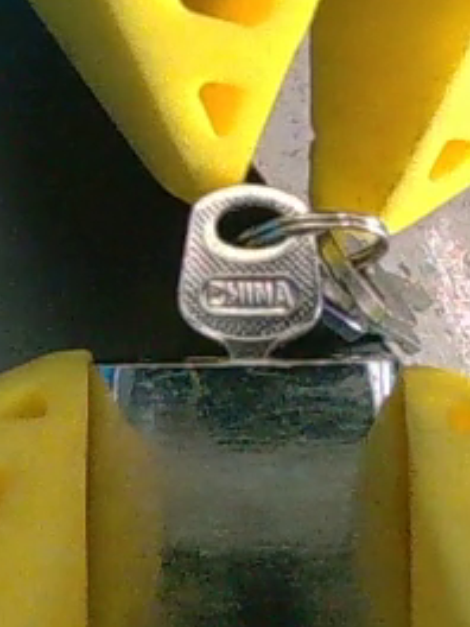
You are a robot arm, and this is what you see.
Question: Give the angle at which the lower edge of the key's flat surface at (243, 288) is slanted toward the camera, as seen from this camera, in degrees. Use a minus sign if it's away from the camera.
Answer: 10

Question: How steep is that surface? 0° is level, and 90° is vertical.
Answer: 15 degrees.

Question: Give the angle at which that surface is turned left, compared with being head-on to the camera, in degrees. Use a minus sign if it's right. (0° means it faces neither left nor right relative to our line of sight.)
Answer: 2

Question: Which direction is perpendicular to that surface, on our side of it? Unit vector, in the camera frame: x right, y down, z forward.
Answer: [-0.05, -0.15, -0.99]

